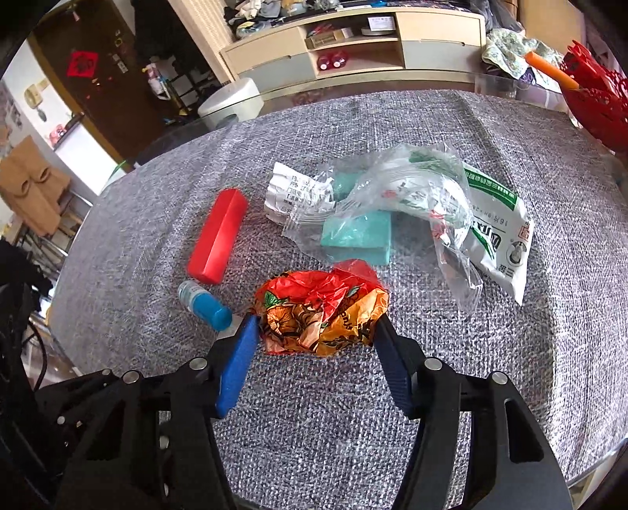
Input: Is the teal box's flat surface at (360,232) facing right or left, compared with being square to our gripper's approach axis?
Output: left
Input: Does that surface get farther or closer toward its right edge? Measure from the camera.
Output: closer
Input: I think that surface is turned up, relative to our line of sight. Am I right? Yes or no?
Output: yes
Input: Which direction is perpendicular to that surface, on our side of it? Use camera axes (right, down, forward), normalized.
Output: (-0.29, -0.41, -0.87)
